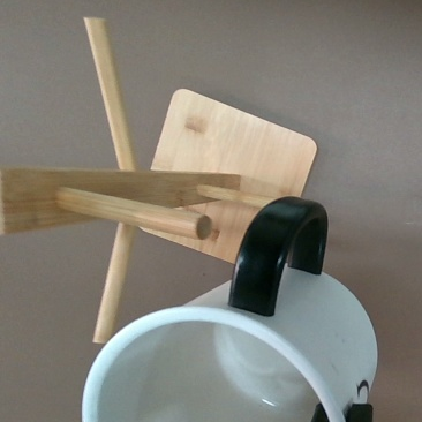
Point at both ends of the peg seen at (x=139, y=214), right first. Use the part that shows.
(x=211, y=229) and (x=55, y=196)

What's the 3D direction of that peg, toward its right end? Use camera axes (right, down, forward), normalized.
[0.74, 0.14, -0.66]

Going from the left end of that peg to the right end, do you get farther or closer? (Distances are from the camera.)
Closer

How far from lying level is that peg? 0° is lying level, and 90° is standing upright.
24°

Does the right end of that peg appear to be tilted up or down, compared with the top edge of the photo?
Down

